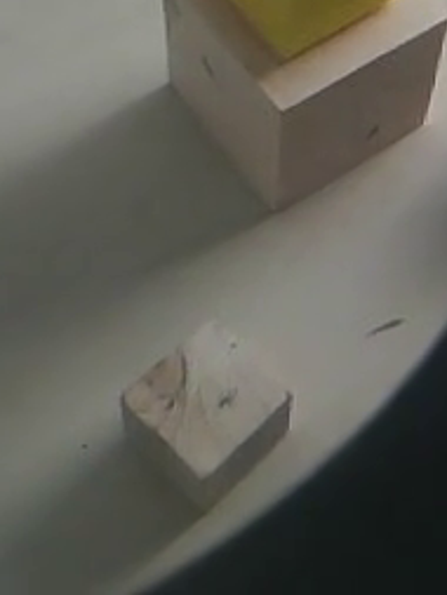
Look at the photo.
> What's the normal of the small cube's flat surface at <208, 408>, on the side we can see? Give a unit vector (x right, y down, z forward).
x=-0.02, y=-0.40, z=-0.92
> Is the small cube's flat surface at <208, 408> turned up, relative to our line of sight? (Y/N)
Y
